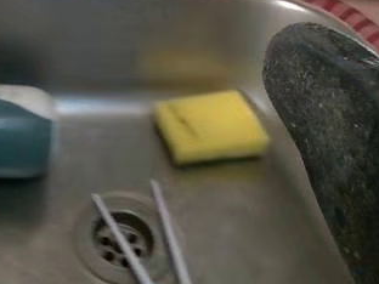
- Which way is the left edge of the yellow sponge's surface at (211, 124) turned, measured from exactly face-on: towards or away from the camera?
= Towards the camera.
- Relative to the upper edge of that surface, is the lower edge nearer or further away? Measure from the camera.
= Nearer.
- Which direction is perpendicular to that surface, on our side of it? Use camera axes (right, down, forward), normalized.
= [0.22, -0.56, -0.80]
